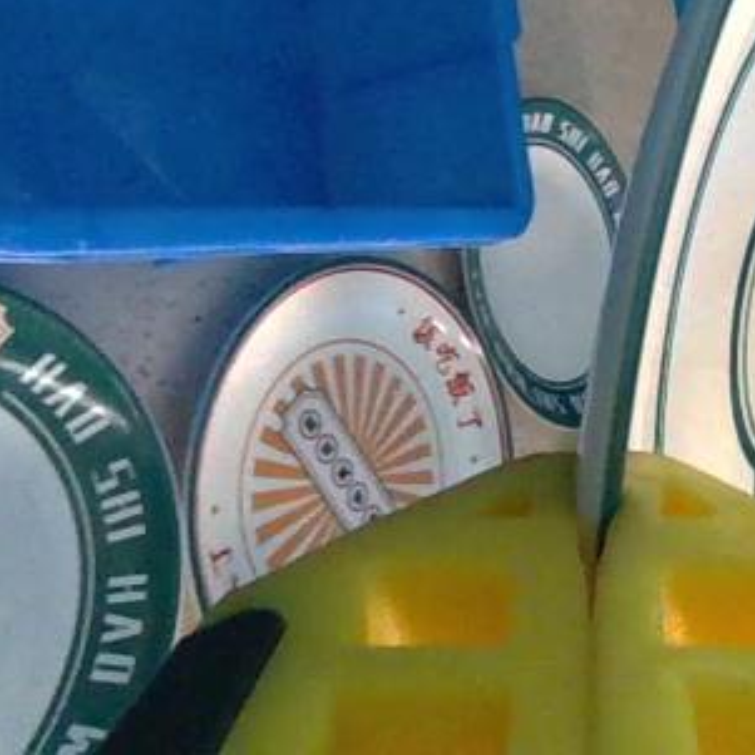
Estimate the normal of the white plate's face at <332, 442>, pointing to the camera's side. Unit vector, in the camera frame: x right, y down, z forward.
x=0.73, y=-0.06, z=-0.69
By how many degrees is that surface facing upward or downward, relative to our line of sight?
1° up
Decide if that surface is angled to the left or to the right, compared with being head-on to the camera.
right
